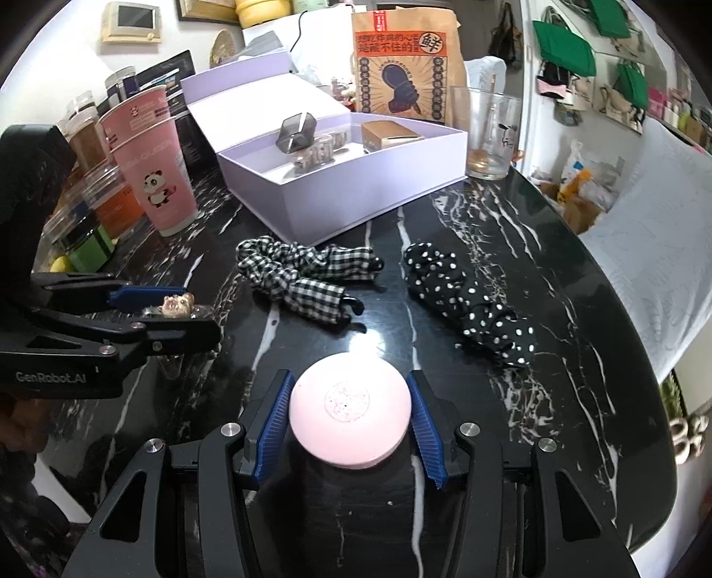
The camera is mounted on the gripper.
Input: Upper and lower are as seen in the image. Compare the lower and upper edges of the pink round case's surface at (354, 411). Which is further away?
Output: upper
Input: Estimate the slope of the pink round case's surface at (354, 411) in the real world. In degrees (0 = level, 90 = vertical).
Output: 2°
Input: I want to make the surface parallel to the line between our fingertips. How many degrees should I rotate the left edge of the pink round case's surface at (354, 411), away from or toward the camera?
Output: turn it toward the camera by 7°
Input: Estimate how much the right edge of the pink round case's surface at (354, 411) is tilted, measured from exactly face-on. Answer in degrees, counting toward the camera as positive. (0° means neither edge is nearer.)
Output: 7
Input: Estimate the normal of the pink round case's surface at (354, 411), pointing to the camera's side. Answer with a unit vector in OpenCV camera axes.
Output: x=-0.11, y=-0.67, z=-0.73
